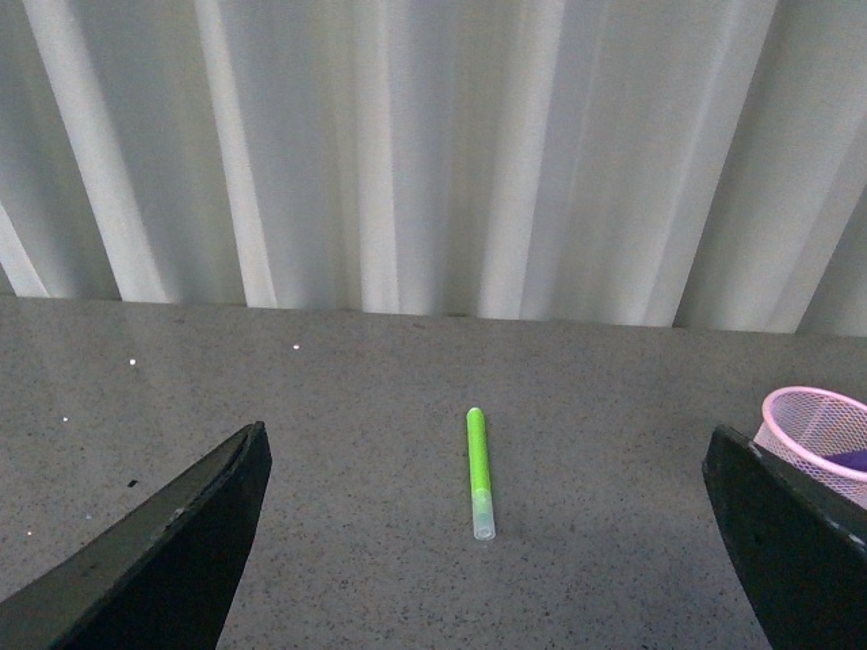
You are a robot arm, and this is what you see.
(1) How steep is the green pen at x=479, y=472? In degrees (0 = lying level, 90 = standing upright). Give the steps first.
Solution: Ends: upper x=475, y=408; lower x=484, y=539
Axis, lower to upper (right, down, forward): (0.02, -0.53, 0.85)
Up: (0.04, -0.86, -0.50)
Result: 2°.
